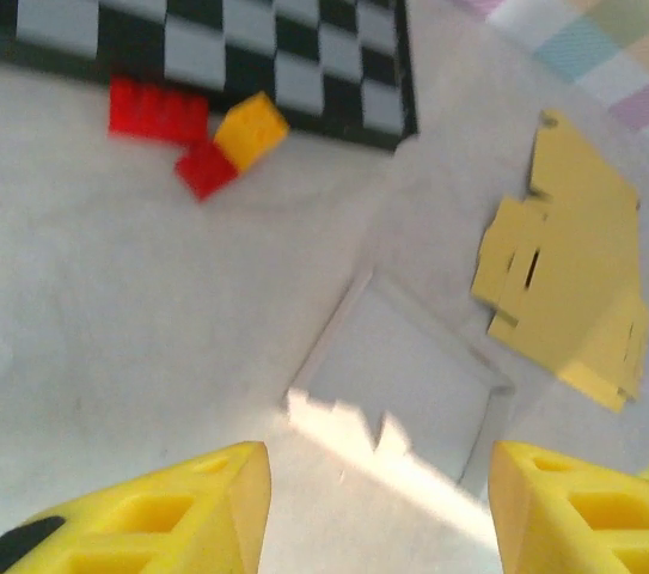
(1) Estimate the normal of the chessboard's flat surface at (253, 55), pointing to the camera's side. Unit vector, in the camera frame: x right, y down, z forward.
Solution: (0.45, -0.17, -0.87)
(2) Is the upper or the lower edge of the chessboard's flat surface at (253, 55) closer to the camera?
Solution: the lower edge
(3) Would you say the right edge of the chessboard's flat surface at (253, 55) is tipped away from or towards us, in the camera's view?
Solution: away from us
